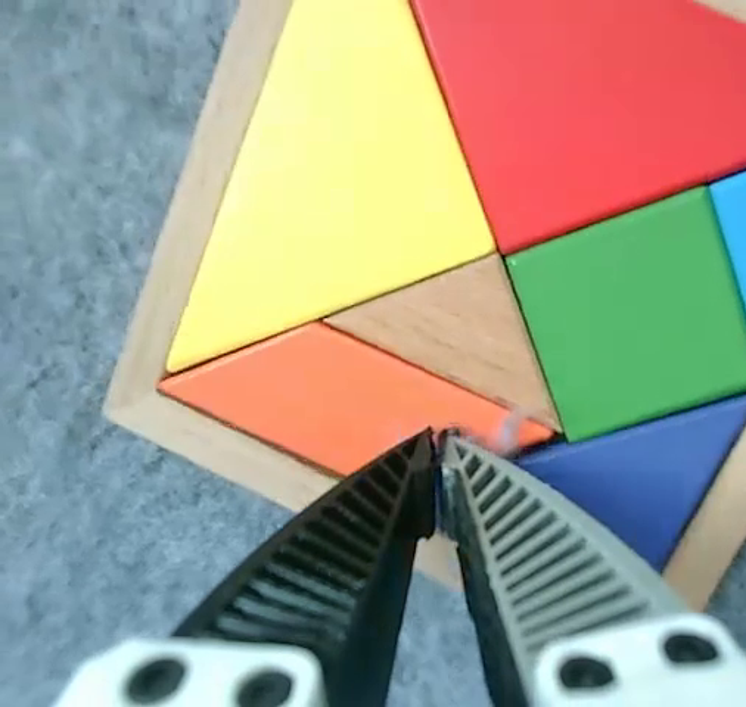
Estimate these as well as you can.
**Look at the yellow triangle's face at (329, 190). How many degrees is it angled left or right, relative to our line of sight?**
left by 21°

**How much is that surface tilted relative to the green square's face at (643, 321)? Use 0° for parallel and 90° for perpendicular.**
2°

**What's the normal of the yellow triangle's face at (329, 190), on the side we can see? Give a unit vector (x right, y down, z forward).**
[-0.30, 0.17, -0.94]

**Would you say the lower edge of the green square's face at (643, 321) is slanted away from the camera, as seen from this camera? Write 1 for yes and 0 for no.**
1

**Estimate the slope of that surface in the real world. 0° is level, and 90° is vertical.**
2°

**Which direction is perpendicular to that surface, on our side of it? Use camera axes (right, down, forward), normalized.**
[-0.28, 0.19, -0.94]

